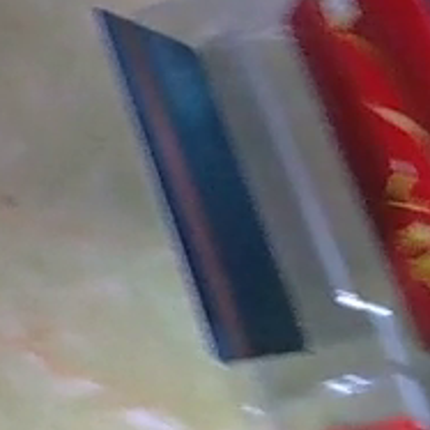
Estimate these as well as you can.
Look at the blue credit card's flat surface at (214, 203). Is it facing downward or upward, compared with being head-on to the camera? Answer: up
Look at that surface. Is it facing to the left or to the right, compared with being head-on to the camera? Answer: right
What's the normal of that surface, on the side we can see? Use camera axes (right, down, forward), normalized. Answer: x=0.85, y=-0.37, z=-0.37
